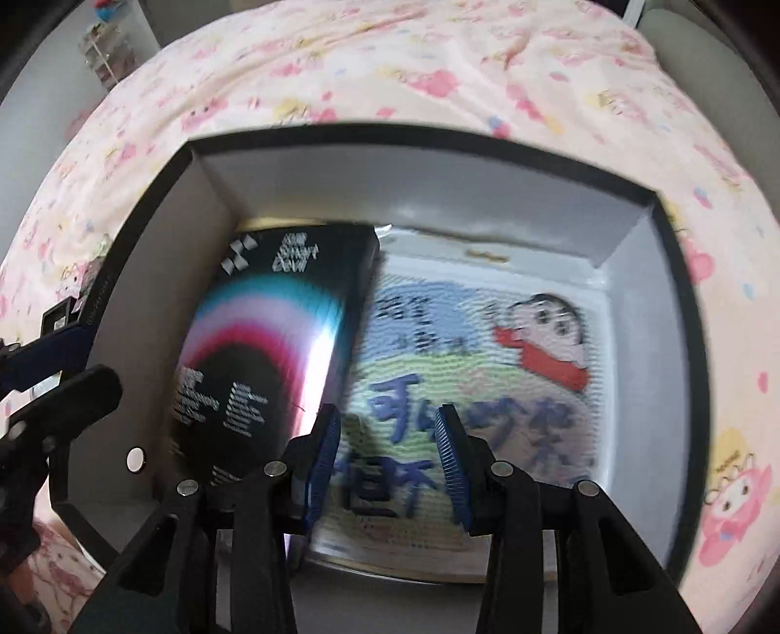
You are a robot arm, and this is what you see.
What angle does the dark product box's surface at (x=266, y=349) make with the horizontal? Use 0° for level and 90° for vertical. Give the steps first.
Normal (right, down, forward): [-0.10, -0.39, -0.91]
Up: [-0.04, -0.37, -0.93]
Result: 4 degrees
